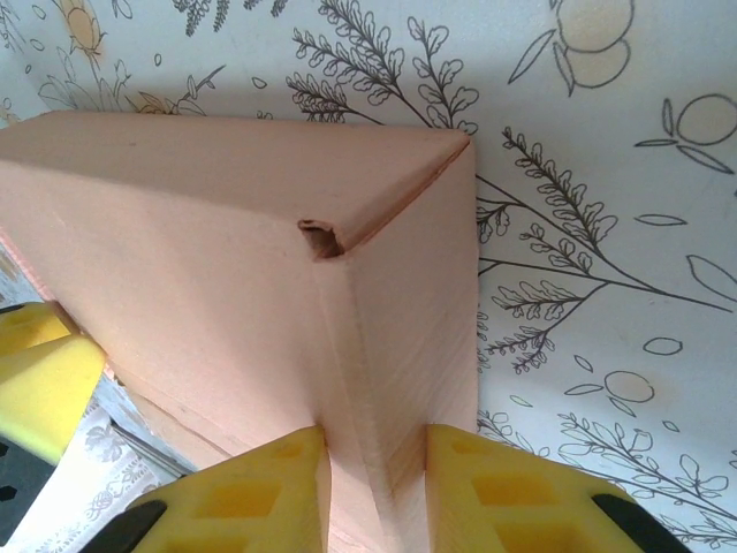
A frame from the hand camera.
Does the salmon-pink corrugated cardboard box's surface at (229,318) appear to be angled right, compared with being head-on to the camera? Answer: No.
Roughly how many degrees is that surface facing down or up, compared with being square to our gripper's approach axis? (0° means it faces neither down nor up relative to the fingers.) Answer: Down by 16°.
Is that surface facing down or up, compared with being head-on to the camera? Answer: Down.
